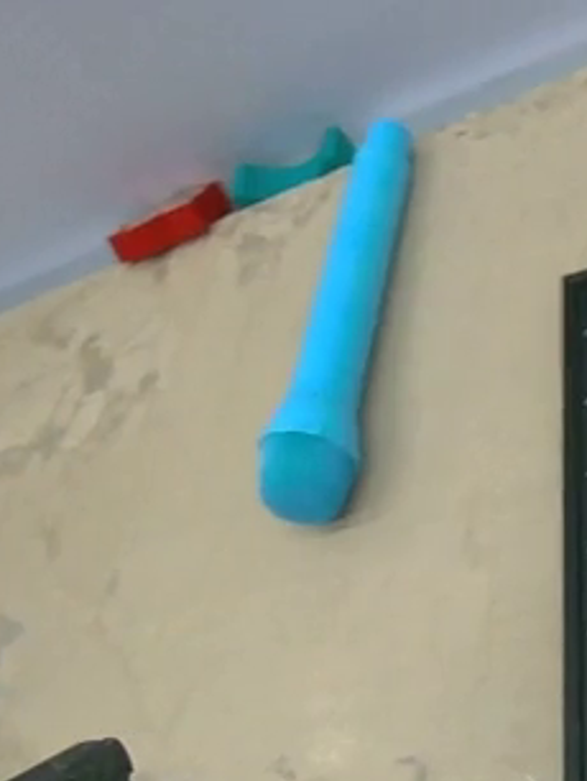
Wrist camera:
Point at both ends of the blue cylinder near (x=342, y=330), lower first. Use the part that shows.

(x=294, y=523) and (x=393, y=122)

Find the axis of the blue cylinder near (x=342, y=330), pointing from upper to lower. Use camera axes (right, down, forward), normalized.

[-0.23, 0.81, -0.54]

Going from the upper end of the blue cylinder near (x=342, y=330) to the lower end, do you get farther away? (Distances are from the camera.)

No.

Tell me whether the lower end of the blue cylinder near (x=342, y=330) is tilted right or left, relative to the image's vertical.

Left.

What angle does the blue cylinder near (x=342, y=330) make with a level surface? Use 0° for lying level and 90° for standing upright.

5°.

